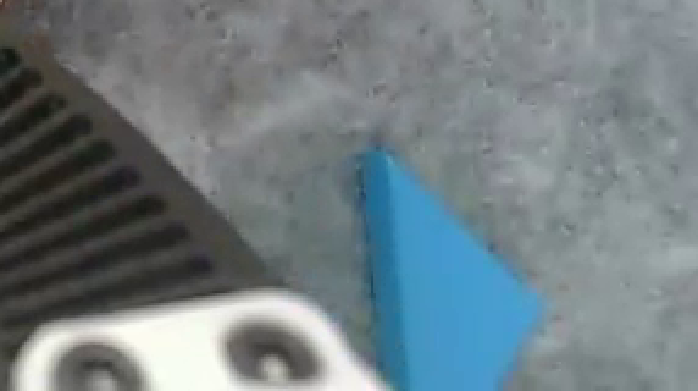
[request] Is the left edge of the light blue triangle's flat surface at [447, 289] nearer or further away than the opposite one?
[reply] nearer
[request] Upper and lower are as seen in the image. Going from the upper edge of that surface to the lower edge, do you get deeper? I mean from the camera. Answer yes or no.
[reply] yes
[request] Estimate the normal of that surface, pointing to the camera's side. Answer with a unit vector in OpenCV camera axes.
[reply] x=0.51, y=0.13, z=-0.85
